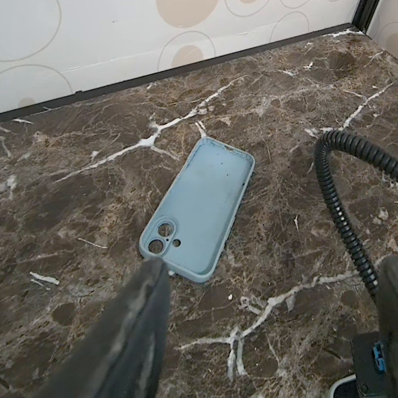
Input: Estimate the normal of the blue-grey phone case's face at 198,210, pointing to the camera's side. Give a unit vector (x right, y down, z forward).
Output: [0.08, -0.57, -0.82]
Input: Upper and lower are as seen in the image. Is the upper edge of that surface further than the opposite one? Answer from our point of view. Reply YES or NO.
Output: YES
